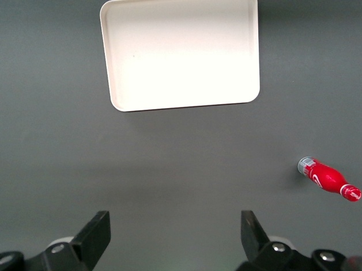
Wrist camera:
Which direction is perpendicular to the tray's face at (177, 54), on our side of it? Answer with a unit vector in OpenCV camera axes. x=-0.05, y=0.17, z=-0.98
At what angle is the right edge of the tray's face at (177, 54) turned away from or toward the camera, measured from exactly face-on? toward by 3 degrees
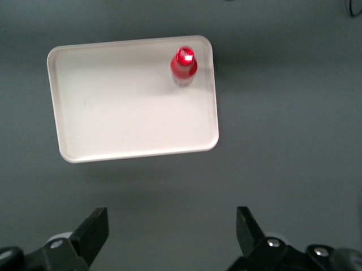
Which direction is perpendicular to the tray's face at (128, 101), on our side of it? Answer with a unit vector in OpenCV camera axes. x=0.04, y=0.09, z=-0.99
